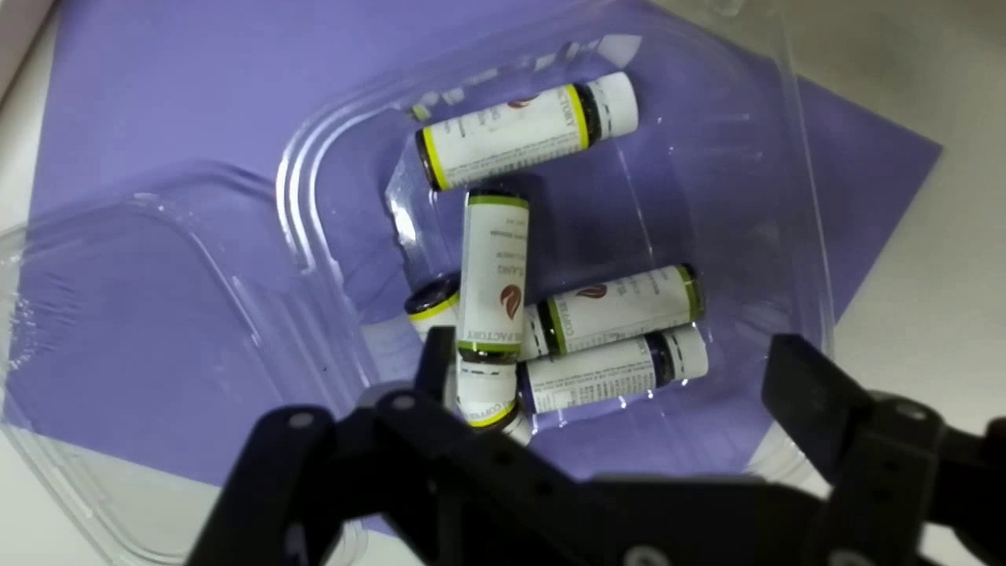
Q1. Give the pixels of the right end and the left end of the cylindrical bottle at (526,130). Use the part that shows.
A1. (635,95) and (422,163)

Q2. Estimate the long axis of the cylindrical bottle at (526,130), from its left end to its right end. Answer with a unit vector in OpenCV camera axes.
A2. [0.95, -0.31, -0.01]

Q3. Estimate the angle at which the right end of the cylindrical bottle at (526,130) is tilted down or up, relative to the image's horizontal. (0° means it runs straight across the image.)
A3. Up by 18°

